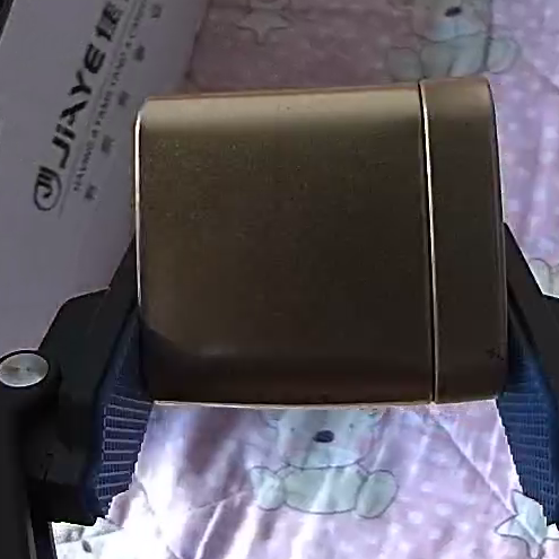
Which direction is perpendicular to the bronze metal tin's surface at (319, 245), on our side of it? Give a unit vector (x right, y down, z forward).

(-0.17, 0.09, -0.98)

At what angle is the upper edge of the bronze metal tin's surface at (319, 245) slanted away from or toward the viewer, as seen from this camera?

2 deg toward

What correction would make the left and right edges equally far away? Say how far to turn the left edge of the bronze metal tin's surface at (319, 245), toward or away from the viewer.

turn it 6 deg toward the viewer

